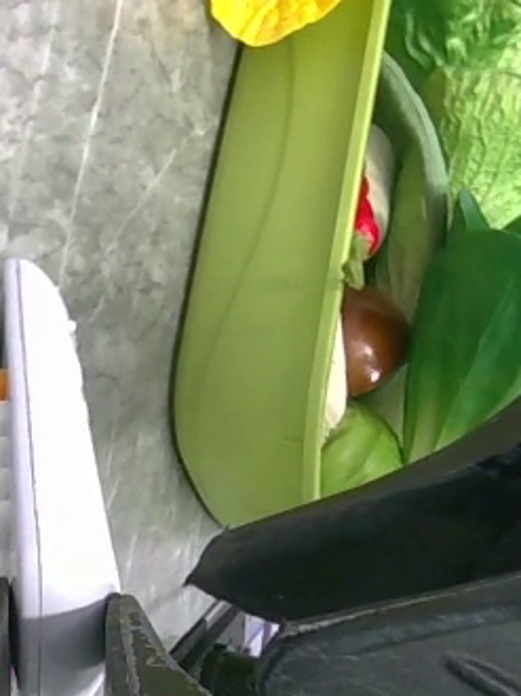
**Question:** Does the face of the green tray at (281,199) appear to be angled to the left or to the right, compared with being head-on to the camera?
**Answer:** Left

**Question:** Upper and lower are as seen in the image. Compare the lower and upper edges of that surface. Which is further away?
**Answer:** Upper

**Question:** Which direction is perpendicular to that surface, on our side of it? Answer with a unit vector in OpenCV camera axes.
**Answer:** [-0.48, -0.42, -0.77]

